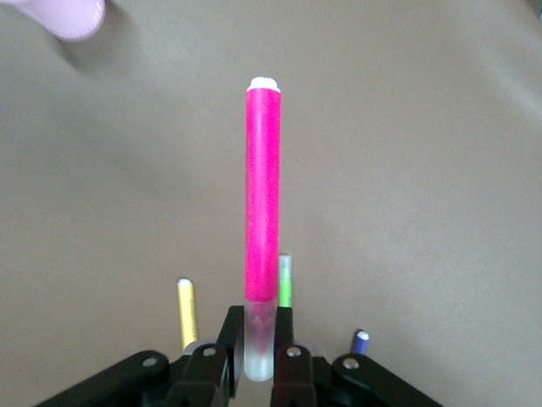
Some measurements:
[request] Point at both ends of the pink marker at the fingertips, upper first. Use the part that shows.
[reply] <264, 77> and <259, 381>
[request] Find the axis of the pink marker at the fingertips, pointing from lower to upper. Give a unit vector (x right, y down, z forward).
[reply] x=0.02, y=-0.99, z=-0.17
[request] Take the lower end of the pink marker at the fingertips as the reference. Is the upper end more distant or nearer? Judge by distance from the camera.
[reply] nearer
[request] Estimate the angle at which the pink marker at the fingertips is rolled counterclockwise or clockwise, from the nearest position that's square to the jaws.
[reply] clockwise by 3°
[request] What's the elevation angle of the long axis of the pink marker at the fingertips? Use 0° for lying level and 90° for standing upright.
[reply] 5°
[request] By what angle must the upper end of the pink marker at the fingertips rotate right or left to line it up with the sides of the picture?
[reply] turn it left by 1°
